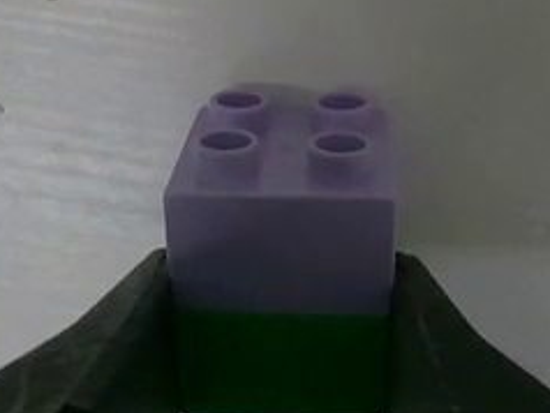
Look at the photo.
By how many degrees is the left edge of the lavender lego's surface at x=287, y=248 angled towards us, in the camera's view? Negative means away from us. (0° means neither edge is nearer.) -4
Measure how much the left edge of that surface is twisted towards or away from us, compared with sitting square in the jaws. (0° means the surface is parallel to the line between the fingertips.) 1 deg away
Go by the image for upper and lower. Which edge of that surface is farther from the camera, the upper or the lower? lower
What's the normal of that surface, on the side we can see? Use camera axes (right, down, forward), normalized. x=-0.07, y=0.46, z=-0.89
